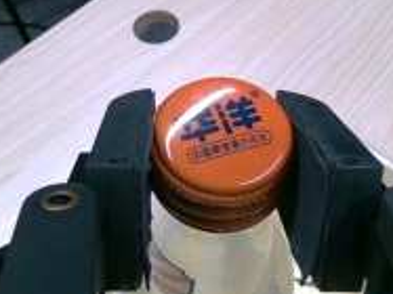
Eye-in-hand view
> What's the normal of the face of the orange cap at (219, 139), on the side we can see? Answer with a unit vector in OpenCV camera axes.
(0.01, -0.59, -0.81)
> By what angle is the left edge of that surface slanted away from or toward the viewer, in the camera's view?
3° toward the viewer
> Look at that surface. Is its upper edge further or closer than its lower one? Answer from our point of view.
further
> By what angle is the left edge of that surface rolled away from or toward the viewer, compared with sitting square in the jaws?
2° away from the viewer
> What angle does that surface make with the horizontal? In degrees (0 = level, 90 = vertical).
8°
